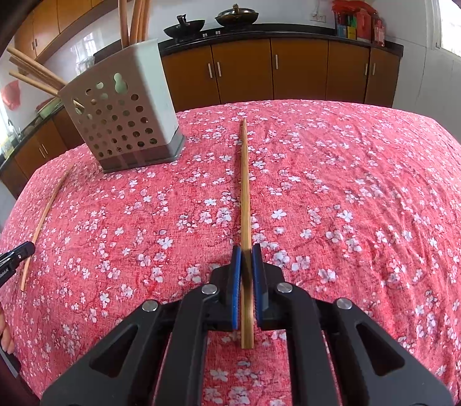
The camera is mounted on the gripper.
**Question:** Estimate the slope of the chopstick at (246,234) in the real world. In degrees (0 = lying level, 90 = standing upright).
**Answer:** 1°

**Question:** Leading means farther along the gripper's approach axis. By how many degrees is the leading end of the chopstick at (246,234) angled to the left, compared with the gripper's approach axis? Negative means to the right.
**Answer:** 1

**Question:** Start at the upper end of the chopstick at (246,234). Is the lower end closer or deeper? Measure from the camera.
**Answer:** Closer

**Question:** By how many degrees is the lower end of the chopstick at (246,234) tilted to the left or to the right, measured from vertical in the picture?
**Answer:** Right by 1°

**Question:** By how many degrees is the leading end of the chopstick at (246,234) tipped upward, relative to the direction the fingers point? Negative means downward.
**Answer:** 34

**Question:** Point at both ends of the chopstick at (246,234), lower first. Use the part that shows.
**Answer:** (248,348) and (244,118)

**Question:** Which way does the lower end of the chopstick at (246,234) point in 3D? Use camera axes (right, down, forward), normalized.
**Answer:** x=-0.04, y=0.75, z=-0.66

